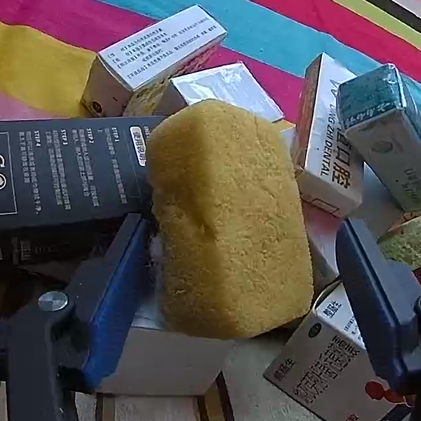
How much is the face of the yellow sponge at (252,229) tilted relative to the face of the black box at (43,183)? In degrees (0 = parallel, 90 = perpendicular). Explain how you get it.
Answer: Normal (right, down, forward): (0.54, -0.16, -0.83)
Other normal: (0.39, -0.36, -0.85)
Result: 15 degrees.
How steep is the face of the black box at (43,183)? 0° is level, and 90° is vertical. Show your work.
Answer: Normal (right, down, forward): (0.39, -0.36, -0.85)
Up: (0.40, -0.38, -0.83)
Result: 1 degree.
